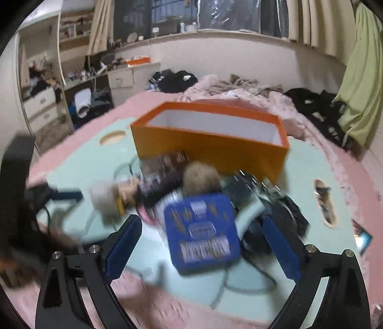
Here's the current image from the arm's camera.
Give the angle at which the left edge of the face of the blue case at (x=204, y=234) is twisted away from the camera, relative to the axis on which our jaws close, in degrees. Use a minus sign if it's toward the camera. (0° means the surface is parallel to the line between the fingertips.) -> -3
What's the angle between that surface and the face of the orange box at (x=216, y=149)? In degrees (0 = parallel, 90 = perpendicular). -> 70°
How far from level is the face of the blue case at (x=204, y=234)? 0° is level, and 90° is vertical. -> 24°
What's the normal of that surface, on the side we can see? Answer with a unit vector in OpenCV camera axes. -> [0.00, -0.47, -0.88]
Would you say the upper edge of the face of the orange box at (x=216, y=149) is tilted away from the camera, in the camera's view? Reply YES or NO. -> NO
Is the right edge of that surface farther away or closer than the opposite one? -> closer
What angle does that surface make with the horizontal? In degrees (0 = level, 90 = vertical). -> 89°
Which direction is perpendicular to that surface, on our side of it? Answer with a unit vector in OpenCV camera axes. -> [-0.34, 0.61, -0.72]
